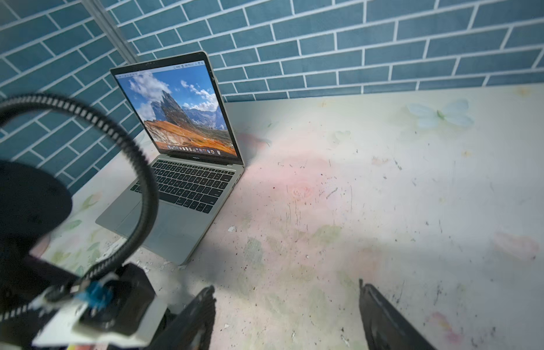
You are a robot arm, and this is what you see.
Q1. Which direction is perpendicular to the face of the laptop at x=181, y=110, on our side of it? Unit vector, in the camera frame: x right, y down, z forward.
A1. x=-0.44, y=0.62, z=-0.65

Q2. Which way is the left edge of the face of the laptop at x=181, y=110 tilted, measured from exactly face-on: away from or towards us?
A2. Away from us

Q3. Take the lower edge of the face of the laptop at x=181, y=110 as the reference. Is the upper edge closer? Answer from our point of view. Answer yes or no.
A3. Yes

